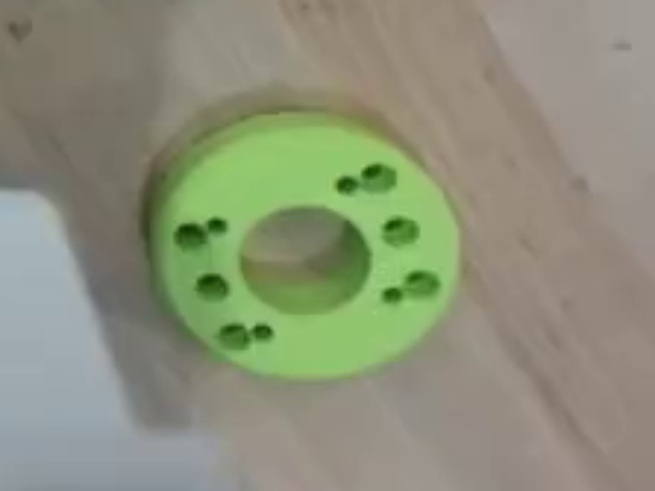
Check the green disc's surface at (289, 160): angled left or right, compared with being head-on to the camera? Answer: right
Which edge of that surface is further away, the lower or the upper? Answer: lower
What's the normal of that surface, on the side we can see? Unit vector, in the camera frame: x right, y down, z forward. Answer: [0.21, 0.47, -0.86]
